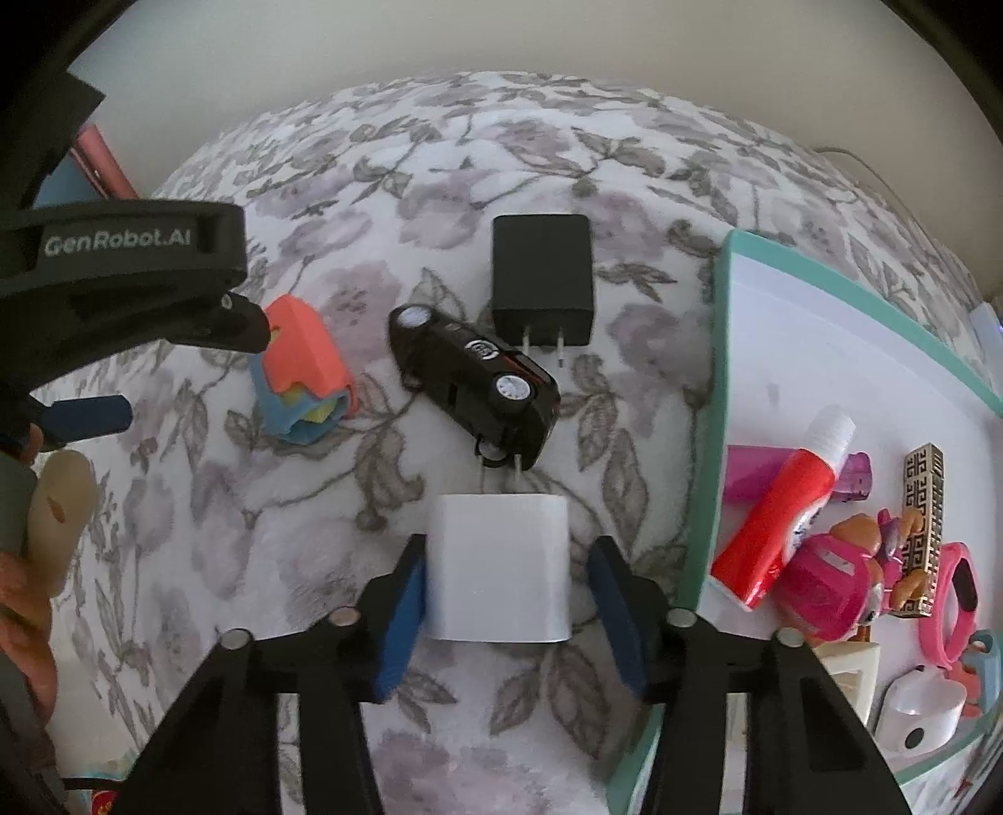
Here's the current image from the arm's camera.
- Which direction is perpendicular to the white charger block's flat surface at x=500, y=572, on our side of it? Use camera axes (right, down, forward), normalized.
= x=-0.08, y=-0.41, z=-0.91
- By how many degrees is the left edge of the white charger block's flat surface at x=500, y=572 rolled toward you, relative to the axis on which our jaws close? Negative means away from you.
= -4
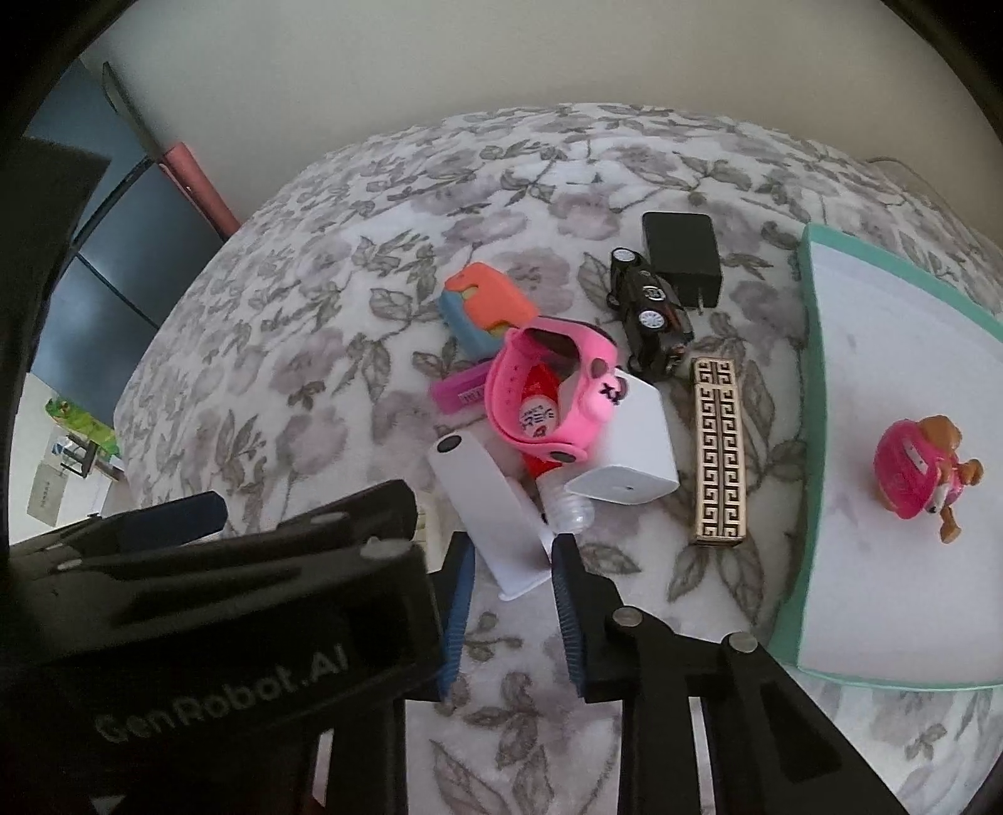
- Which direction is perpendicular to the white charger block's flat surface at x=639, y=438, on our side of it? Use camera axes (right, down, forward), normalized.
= x=0.48, y=-0.43, z=-0.77
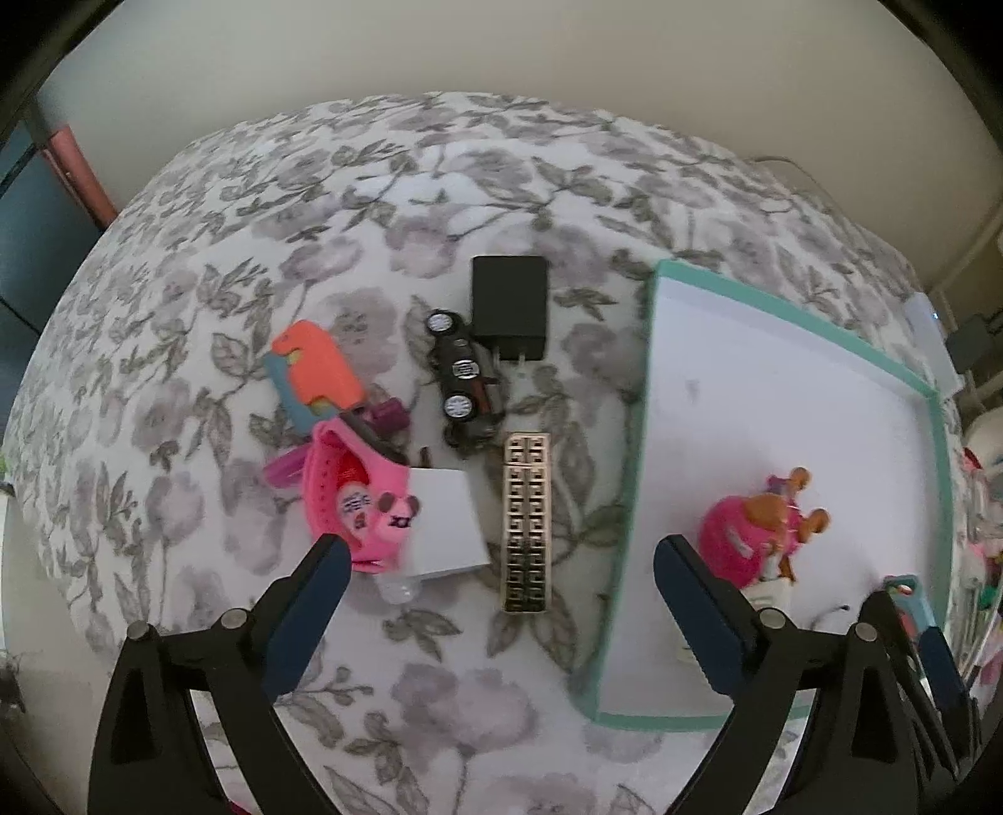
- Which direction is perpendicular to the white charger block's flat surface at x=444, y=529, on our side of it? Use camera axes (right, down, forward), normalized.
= x=0.67, y=-0.44, z=-0.59
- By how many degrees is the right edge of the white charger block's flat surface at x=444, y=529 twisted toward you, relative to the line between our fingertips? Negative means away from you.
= -41
